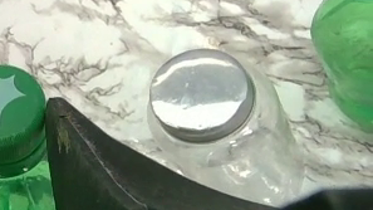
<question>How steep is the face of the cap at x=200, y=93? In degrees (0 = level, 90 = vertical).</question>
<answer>2 degrees</answer>
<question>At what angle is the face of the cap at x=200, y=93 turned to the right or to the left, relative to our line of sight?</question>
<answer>Left by 16 degrees</answer>
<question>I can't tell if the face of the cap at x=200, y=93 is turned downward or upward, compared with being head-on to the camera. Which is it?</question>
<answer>Up</answer>
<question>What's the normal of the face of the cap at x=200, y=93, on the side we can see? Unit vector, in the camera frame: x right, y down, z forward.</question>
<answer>x=-0.27, y=-0.39, z=-0.88</answer>
